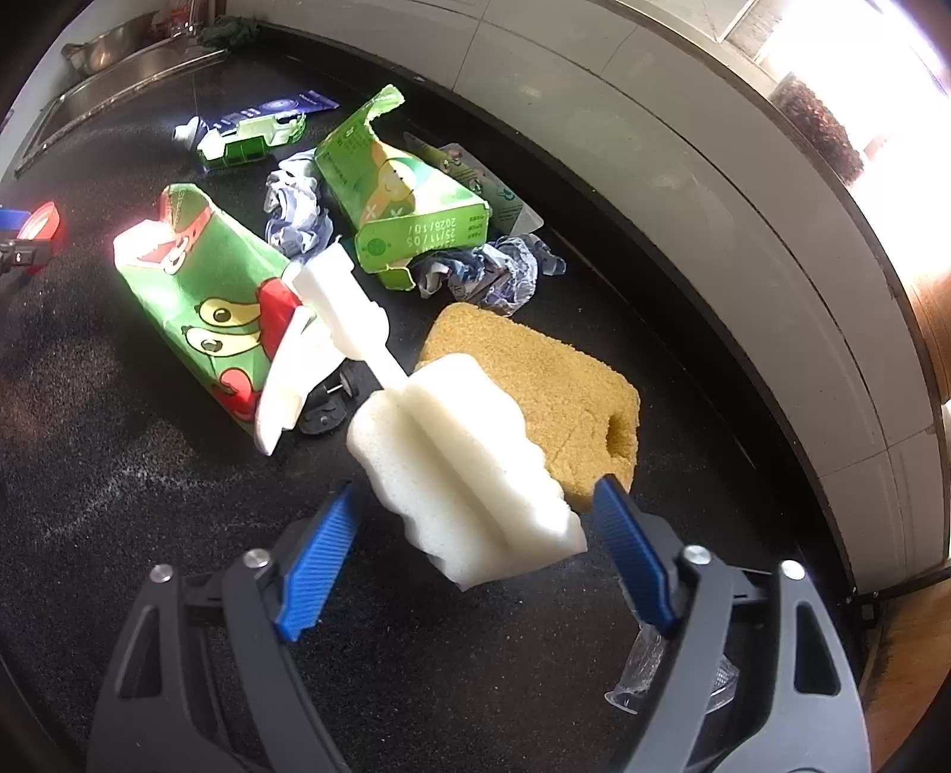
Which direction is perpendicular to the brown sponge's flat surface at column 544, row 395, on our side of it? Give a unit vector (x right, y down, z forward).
(0.31, -0.38, -0.87)

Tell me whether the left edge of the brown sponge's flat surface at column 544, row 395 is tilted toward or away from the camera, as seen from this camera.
toward

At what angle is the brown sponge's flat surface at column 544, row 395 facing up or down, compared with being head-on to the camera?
24 deg up

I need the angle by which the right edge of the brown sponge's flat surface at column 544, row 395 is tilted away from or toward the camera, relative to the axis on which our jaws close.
18 deg away

